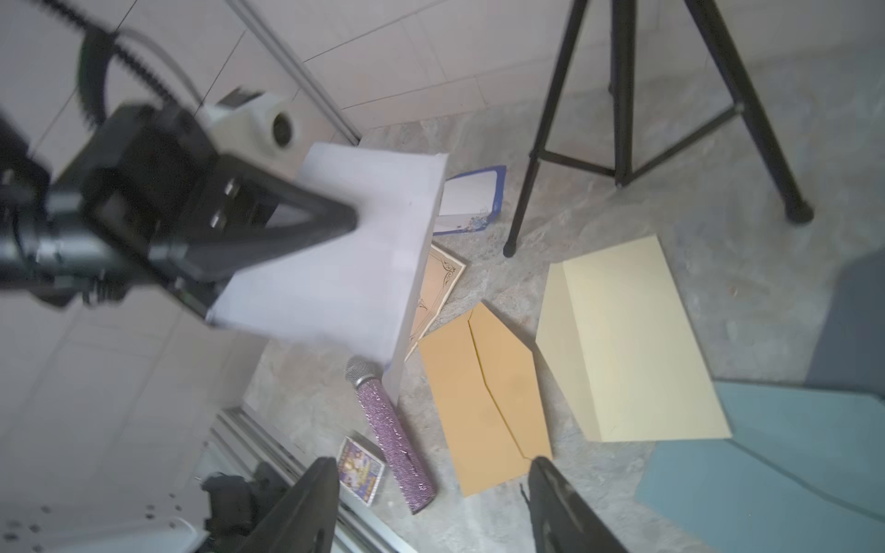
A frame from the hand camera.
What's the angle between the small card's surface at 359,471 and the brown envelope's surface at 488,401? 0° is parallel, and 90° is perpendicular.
2 degrees

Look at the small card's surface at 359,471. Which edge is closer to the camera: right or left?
right

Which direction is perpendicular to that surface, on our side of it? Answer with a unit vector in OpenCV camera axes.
[-0.46, -0.38, -0.80]

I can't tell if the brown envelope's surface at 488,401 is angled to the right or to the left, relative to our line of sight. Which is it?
left

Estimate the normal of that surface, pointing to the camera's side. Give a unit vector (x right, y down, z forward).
[-0.47, -0.40, -0.79]

